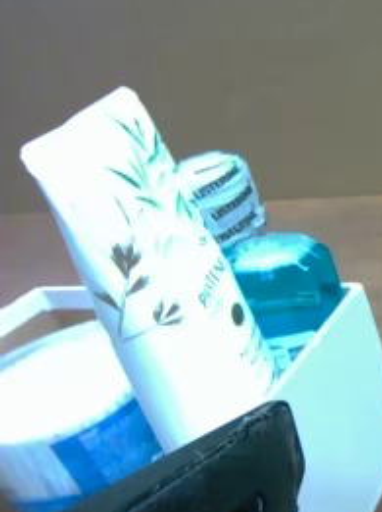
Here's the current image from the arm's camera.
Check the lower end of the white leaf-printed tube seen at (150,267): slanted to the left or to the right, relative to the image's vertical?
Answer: To the right
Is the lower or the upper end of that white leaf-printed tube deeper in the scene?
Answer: The lower end
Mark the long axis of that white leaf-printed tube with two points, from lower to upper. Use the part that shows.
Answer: (221,426) and (74,95)
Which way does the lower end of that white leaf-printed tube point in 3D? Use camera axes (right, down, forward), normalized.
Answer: (0.34, 0.92, 0.21)
